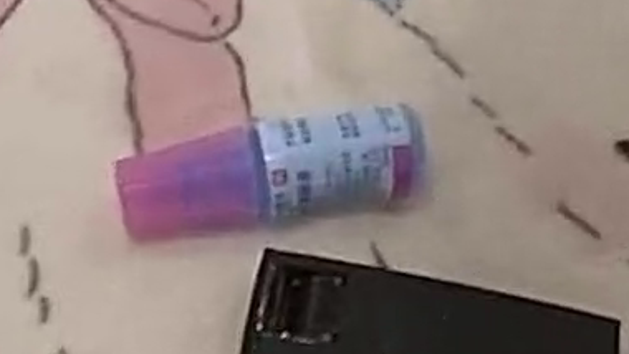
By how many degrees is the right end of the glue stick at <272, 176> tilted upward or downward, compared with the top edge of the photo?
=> upward by 10°
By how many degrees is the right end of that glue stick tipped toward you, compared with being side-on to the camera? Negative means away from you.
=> -4
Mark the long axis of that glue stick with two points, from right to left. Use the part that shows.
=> <426, 152> and <119, 207>
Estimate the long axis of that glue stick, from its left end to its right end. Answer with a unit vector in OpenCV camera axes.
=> x=0.98, y=-0.16, z=0.11
